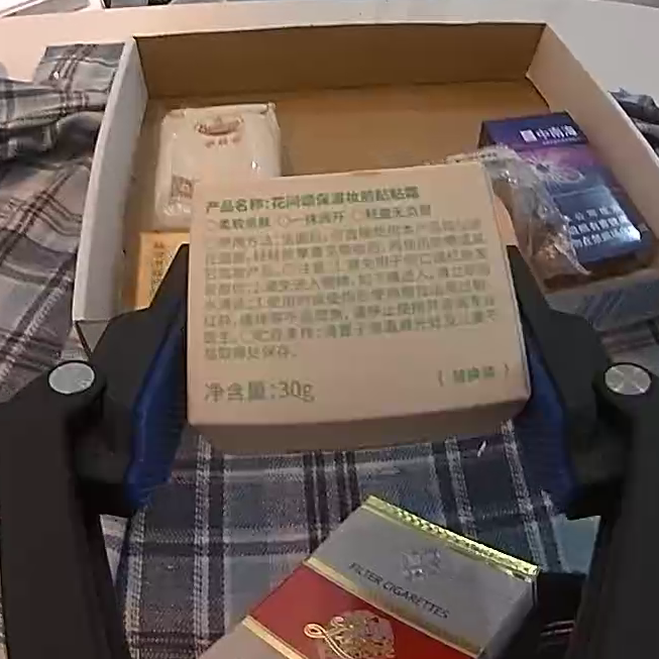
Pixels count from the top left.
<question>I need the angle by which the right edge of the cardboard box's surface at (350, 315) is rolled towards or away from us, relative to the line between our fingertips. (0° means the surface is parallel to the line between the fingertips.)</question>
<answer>3 degrees towards</answer>
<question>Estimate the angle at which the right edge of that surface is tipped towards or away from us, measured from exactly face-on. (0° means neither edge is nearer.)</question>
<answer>2 degrees towards</answer>
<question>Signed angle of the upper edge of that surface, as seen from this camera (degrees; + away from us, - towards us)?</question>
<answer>18</answer>
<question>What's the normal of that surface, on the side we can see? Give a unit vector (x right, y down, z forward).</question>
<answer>(-0.06, -0.28, -0.96)</answer>
